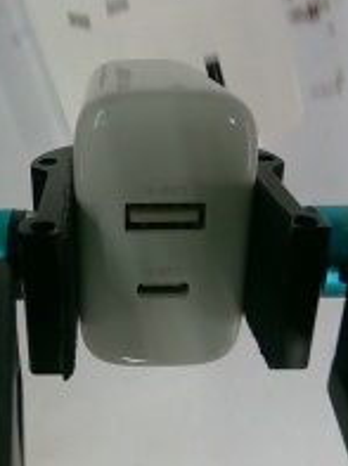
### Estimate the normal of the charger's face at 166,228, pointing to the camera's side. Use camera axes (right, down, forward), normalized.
x=0.14, y=0.36, z=-0.92

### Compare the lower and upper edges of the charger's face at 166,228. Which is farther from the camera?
lower

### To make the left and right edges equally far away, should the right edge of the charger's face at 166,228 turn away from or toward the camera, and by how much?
turn it toward the camera by 8°

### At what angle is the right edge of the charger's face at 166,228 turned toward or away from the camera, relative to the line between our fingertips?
0°

